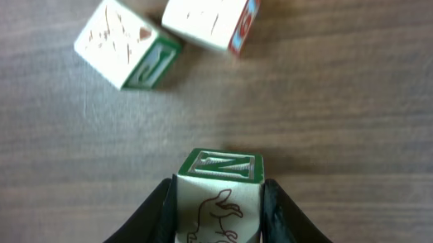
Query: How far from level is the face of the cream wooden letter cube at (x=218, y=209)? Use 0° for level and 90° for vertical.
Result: 8 degrees
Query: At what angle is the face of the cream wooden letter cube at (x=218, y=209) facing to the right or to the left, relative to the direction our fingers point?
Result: left by 7 degrees
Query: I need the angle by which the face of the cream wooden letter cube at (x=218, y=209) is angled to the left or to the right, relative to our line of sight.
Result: left by 8 degrees
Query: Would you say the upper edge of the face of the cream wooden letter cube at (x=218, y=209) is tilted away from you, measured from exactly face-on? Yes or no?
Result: no
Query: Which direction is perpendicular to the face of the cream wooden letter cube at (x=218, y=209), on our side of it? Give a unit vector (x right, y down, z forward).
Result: [-0.14, 0.19, -0.97]
